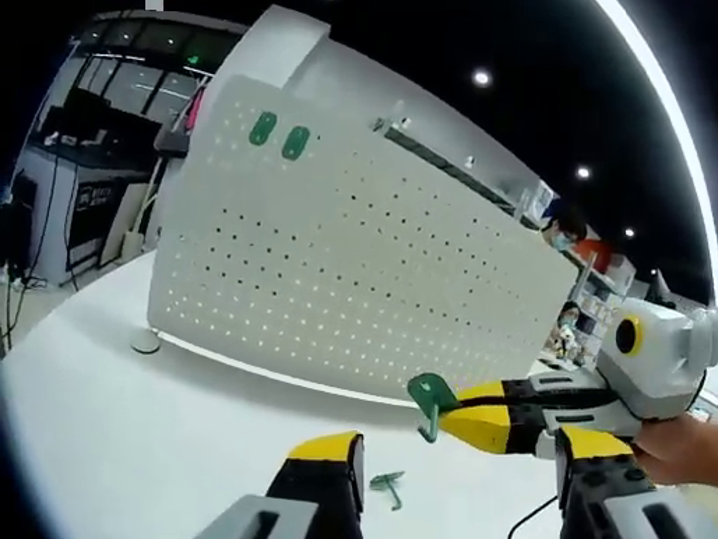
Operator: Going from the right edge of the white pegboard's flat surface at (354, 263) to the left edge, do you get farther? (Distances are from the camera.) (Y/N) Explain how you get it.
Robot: Normal (right, down, forward): [0.18, 0.23, -0.96]
Result: N
